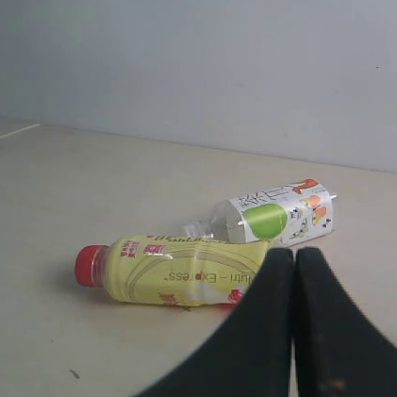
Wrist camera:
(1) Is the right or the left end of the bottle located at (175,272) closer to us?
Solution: right
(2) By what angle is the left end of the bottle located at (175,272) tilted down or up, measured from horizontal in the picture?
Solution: up by 3 deg
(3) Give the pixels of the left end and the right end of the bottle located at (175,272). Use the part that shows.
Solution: (75,267) and (267,276)
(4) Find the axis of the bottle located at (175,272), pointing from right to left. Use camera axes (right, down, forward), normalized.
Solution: (-0.94, -0.03, 0.34)
